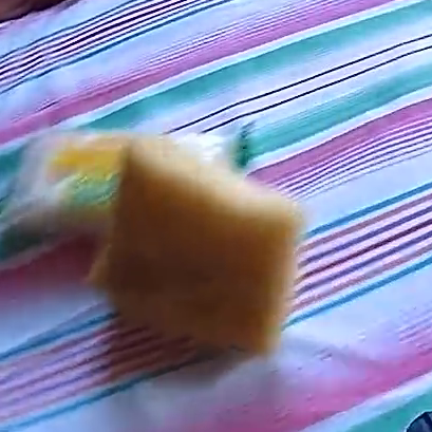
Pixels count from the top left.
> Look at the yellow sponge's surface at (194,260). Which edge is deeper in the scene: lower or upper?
lower
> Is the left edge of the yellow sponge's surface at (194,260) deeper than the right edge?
yes
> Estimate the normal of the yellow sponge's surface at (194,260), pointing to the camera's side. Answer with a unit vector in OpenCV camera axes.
x=-0.31, y=0.33, z=-0.89
